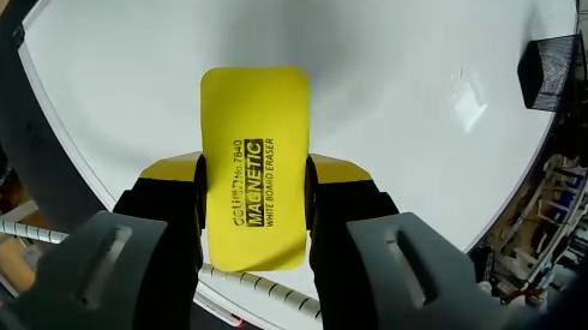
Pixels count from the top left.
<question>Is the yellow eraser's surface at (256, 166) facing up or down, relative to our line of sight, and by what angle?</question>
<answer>16 degrees down</answer>
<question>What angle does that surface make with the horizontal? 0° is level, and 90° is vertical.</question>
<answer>7 degrees</answer>
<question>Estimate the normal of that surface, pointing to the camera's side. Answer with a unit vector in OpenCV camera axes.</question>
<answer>[0.13, 0.27, -0.95]</answer>
